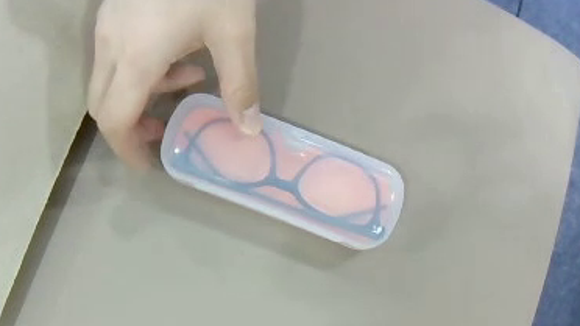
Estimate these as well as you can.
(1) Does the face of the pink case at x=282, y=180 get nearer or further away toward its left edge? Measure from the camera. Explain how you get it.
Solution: Normal (right, down, forward): [0.17, -0.22, -0.96]
Result: Nearer
